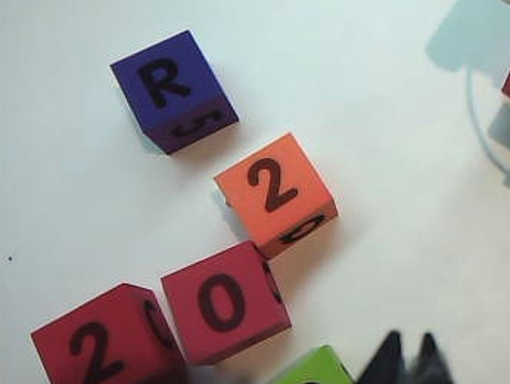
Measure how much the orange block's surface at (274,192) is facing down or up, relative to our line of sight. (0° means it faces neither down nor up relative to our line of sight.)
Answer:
12 deg up
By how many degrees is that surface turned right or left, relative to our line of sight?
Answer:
8 deg left
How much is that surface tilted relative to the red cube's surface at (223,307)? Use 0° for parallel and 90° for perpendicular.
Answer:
2 deg
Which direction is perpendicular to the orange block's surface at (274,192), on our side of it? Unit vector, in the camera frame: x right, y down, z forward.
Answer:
[-0.17, -0.21, -0.96]
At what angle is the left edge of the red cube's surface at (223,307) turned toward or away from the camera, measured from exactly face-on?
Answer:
11 deg away
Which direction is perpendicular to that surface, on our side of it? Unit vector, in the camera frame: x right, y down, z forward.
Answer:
[-0.16, -0.23, -0.96]
